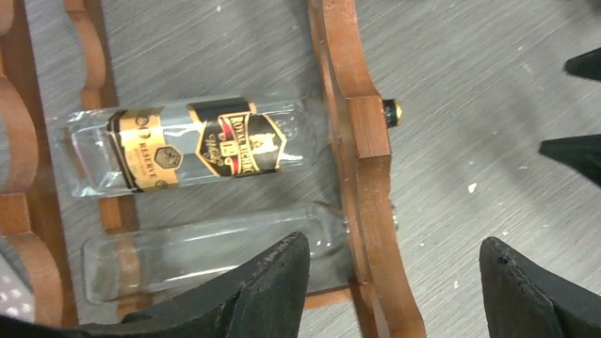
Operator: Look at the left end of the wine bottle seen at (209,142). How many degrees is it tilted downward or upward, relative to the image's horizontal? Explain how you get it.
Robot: Ends: left (59,161); right (328,127)
Result: down by 7°
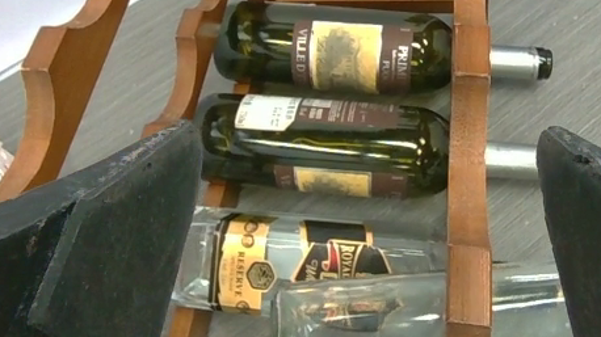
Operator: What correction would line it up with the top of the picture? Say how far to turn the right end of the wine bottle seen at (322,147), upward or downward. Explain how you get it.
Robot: Ends: right (448,159); left (192,135)
Result: turn it up by 5°
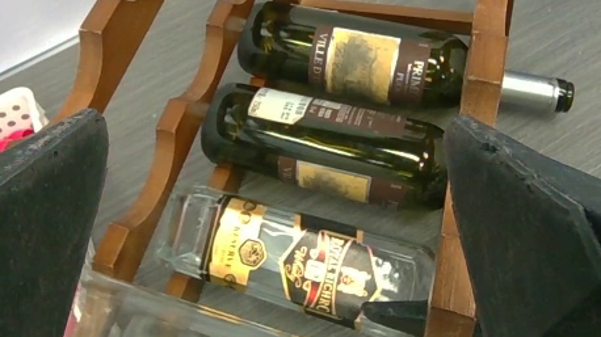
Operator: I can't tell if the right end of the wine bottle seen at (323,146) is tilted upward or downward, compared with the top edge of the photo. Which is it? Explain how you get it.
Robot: Ends: right (448,175); left (204,118)
Result: down
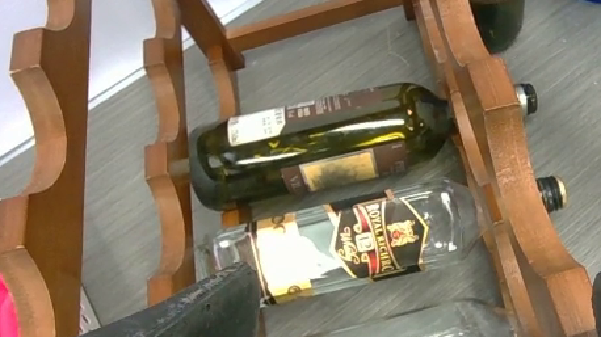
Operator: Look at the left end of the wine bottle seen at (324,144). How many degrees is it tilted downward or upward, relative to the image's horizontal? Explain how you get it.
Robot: Ends: left (189,176); right (451,114)
Result: down by 13°
